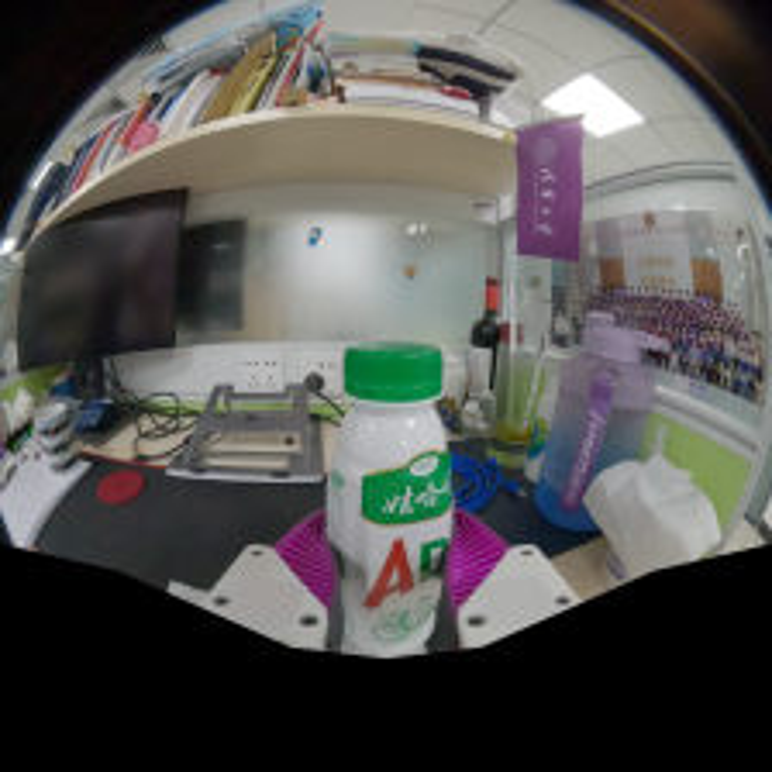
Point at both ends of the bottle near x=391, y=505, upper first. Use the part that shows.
x=392, y=345 and x=389, y=656

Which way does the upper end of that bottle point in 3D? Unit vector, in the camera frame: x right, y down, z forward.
x=0.00, y=-1.00, z=-0.07

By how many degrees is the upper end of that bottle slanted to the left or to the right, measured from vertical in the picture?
Right by 1°.

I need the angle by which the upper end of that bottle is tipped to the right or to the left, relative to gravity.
Left by 2°.

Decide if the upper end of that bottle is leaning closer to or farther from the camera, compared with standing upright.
Farther.

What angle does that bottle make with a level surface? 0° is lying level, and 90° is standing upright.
79°.

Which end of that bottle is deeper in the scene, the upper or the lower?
Lower.

